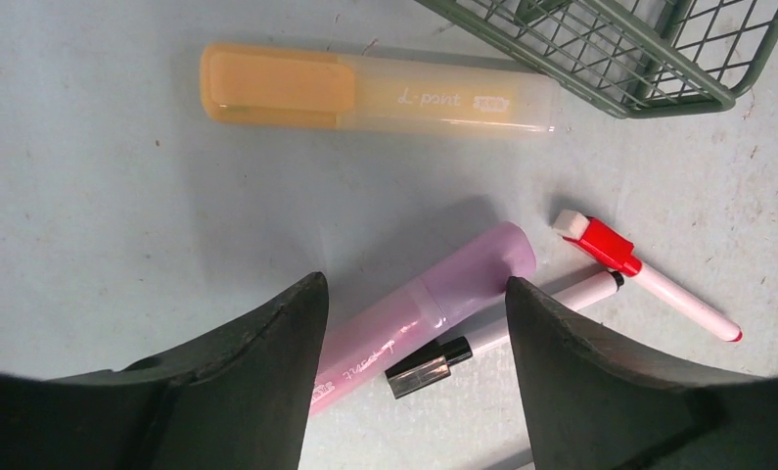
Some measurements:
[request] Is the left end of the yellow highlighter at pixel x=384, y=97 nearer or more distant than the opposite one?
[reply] Nearer.
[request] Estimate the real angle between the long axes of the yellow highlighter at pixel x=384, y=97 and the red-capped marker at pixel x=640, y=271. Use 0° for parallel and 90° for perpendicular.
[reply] 29 degrees.
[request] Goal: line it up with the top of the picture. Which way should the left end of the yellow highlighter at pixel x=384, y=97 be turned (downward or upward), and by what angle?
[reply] Turn it down by 5 degrees.
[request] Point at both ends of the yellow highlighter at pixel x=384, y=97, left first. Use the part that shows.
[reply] x=200, y=81 and x=555, y=113
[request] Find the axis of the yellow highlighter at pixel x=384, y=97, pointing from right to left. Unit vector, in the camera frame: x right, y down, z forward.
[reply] [-0.97, 0.01, -0.22]
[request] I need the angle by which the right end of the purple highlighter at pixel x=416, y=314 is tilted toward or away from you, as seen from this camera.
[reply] 0 degrees.
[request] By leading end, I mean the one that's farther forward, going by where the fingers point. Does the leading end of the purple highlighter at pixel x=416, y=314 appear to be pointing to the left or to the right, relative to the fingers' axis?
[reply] Right.
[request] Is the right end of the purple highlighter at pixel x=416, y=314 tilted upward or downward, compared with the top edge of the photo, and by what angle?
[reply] Up by 35 degrees.
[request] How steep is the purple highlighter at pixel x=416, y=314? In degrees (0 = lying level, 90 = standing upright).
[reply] 1 degree.
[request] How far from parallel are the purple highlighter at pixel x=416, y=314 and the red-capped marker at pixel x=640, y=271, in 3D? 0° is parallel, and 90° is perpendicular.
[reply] 64 degrees.
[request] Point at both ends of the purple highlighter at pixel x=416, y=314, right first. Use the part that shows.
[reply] x=526, y=236 and x=299, y=396
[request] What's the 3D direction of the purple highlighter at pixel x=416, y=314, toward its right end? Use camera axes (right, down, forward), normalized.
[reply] [0.83, -0.56, 0.05]
